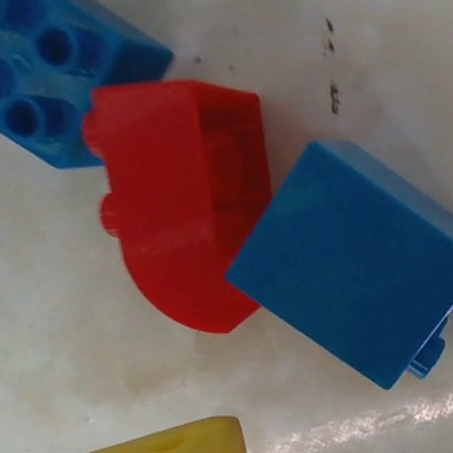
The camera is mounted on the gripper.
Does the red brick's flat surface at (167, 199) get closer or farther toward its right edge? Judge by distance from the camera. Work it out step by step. Normal (right, down, forward): (-0.39, 0.16, -0.90)
Result: Closer.
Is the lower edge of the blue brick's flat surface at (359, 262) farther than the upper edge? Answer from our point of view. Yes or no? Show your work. Normal (right, down, forward): (-0.40, 0.13, -0.91)
Result: Yes.
